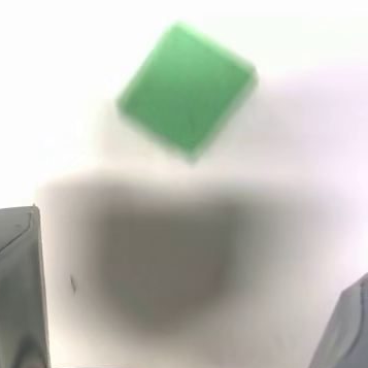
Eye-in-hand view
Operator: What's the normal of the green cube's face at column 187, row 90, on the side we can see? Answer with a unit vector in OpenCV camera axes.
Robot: x=0.19, y=0.22, z=-0.96
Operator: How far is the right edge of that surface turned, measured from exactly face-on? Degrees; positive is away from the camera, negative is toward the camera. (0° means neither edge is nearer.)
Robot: 11
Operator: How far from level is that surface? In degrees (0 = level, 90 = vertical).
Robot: 4°
